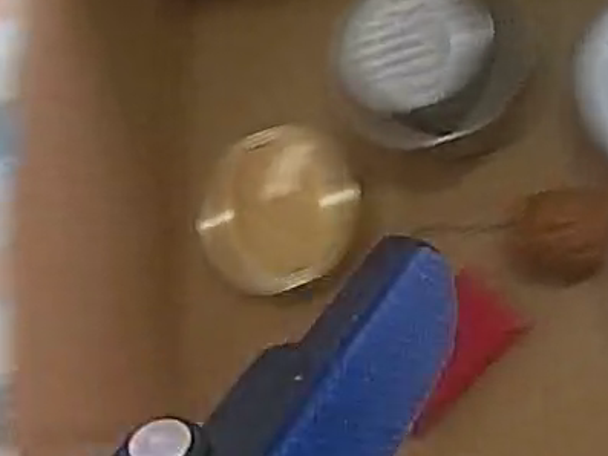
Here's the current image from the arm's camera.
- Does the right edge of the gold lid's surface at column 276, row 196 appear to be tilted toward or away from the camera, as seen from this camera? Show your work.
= Normal (right, down, forward): [-0.45, -0.04, -0.89]
Result: Toward the camera.
